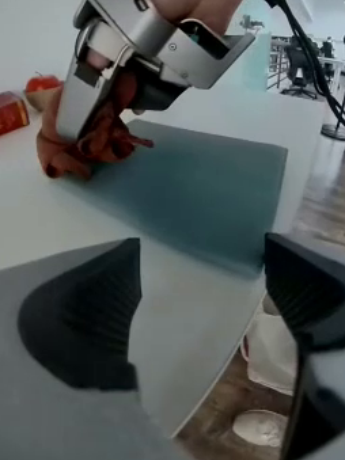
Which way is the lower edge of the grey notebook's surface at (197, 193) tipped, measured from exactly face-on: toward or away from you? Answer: toward me
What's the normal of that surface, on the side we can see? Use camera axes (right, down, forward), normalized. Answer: (-0.09, -0.60, -0.80)
